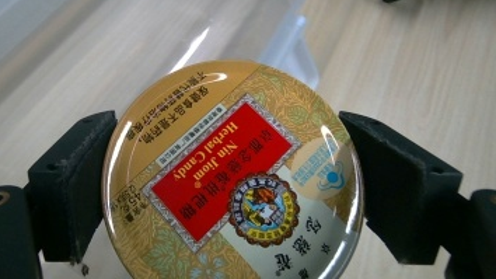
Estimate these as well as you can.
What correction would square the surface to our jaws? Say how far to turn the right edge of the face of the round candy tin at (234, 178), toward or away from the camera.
Turn it toward the camera by 1°
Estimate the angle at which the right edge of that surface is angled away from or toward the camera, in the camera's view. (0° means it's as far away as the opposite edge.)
Away by 7°
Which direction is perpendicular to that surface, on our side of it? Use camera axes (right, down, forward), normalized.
x=0.16, y=-0.22, z=-0.96
